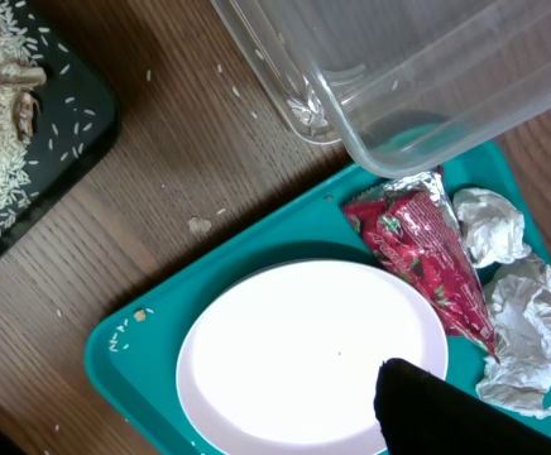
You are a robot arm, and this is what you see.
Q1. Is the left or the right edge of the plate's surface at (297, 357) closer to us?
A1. The left edge

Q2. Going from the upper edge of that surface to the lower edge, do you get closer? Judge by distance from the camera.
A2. Nope

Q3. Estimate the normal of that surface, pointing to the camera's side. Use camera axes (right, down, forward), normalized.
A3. x=0.18, y=0.39, z=-0.90

